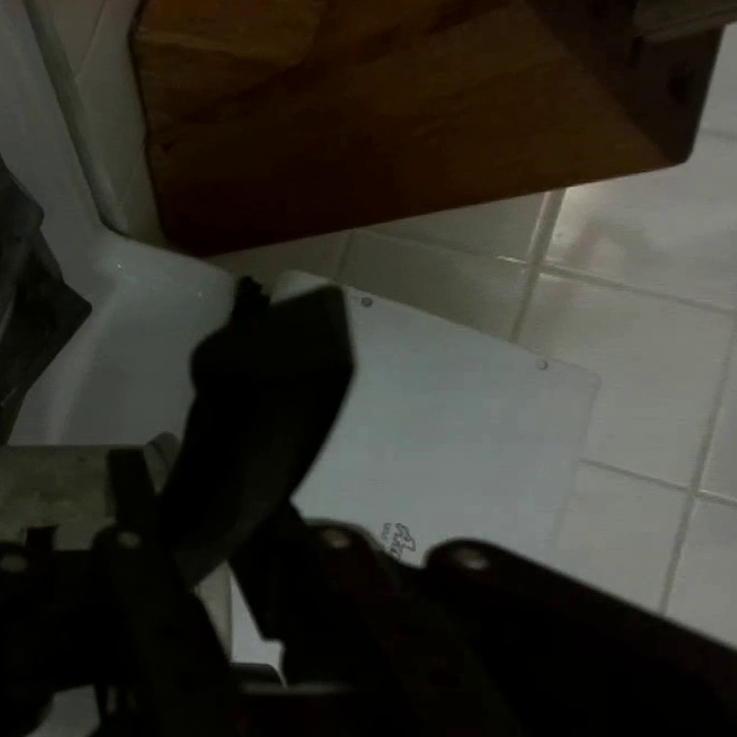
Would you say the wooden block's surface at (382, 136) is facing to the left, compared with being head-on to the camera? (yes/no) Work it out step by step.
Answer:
Normal (right, down, forward): x=-0.28, y=0.90, z=-0.34
Result: Yes
